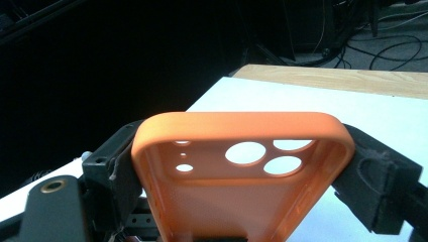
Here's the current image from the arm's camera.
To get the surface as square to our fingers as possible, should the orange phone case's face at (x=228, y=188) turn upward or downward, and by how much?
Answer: turn it 23 degrees up
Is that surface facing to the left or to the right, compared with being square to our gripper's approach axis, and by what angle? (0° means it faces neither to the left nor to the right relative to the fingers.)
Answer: 1 degree right
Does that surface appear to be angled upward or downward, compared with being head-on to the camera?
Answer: down
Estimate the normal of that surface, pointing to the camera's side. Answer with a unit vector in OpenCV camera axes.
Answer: (0.01, 0.65, -0.76)
